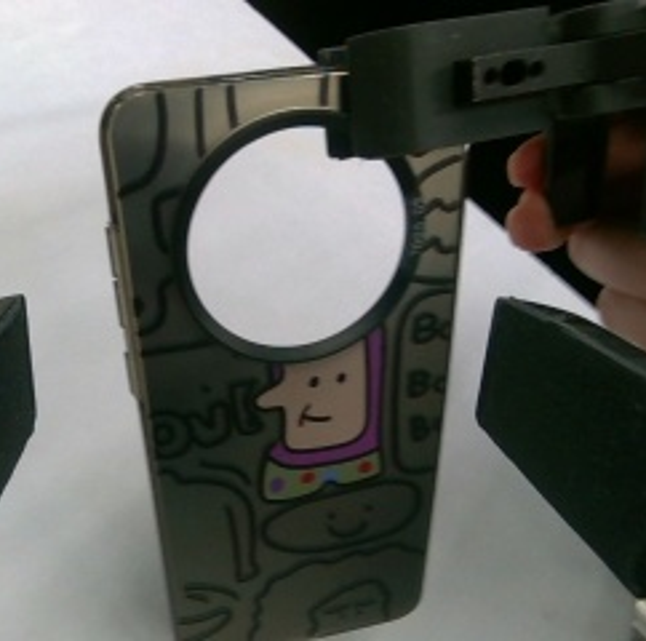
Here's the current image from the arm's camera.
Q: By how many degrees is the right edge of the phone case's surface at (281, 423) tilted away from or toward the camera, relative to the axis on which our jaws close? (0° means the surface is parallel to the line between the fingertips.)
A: 9° away.
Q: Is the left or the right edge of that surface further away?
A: Right.
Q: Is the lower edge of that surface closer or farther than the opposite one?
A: Farther.
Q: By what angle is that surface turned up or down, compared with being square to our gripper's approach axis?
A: 4° down.
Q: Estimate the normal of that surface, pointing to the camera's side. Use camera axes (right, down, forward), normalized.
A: (0.35, 0.36, -0.86)
